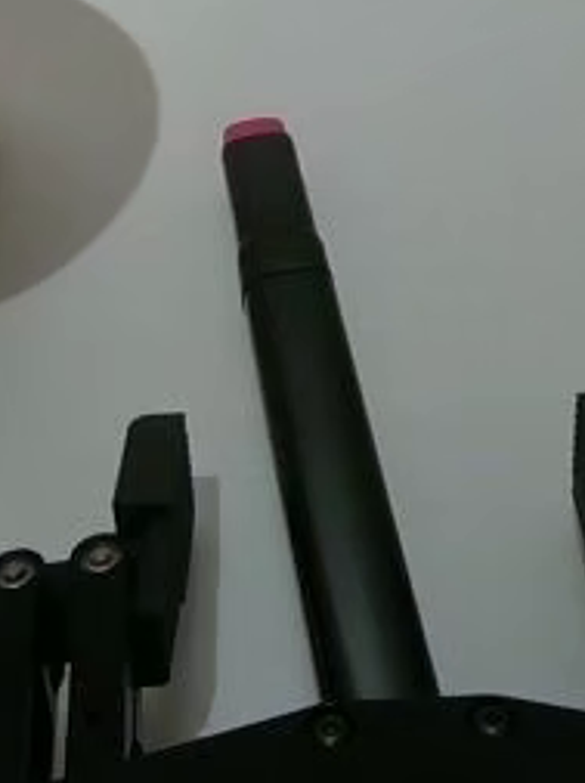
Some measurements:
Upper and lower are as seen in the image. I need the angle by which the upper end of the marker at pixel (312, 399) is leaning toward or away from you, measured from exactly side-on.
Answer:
32 degrees away
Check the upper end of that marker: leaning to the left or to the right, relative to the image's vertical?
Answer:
Left
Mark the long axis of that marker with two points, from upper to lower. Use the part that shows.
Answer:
(257, 118) and (373, 710)
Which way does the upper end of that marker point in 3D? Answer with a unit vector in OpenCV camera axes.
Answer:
x=-0.16, y=-0.84, z=0.51
